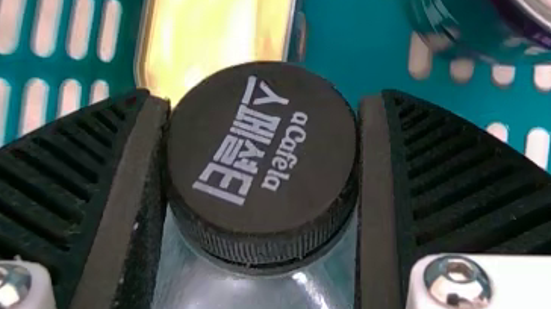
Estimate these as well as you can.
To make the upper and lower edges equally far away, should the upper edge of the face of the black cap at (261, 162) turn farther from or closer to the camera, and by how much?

turn it closer to the camera by 26°

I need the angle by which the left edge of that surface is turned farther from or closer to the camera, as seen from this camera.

farther by 5°

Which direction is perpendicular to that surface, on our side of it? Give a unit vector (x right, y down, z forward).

[-0.06, -0.45, -0.89]

